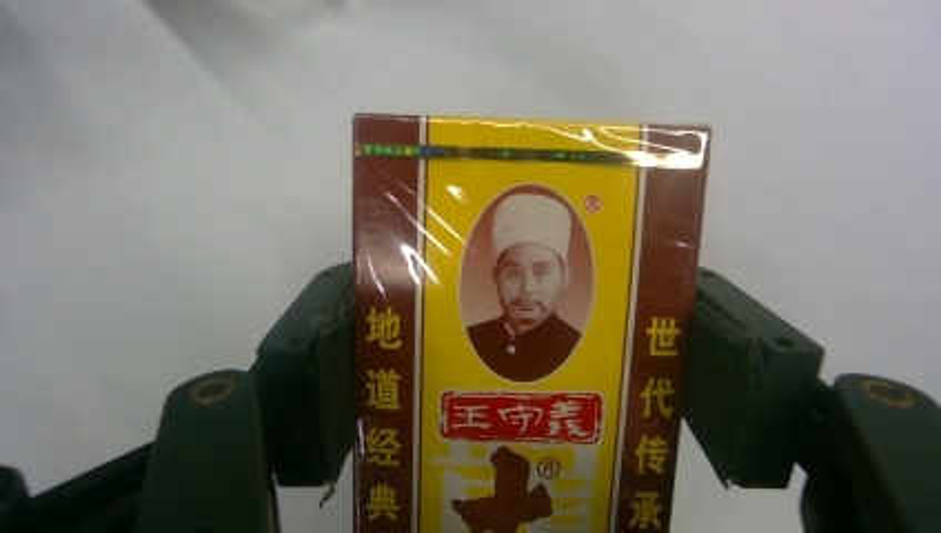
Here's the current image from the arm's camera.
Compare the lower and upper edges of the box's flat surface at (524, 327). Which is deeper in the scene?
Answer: Lower.
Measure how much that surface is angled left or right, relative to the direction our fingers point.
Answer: 1 deg left.
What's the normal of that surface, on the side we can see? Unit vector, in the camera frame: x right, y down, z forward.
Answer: (0.00, 0.12, -0.99)
